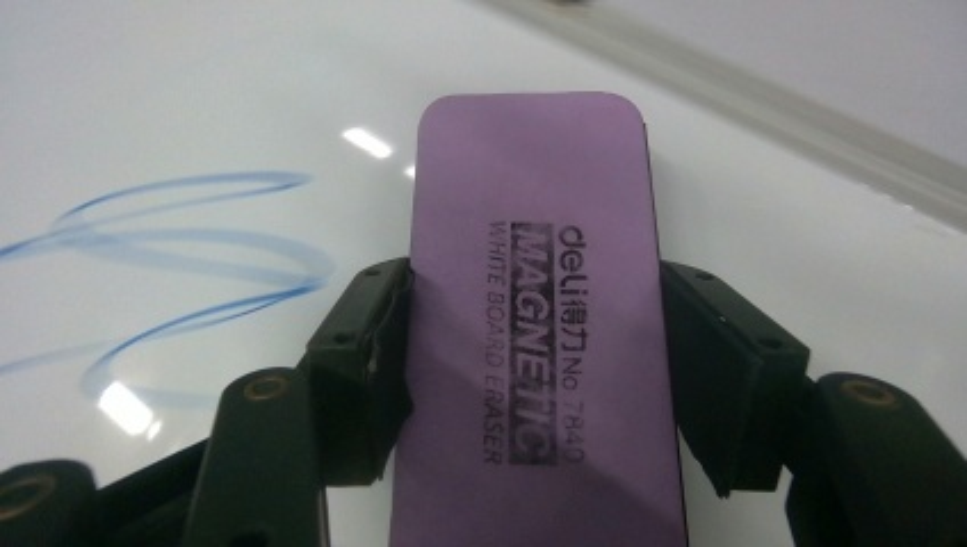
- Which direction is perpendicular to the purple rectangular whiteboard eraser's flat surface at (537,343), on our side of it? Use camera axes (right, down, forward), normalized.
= (-0.07, -0.25, -0.97)
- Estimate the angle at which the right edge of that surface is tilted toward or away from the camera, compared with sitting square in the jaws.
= 4 deg toward.
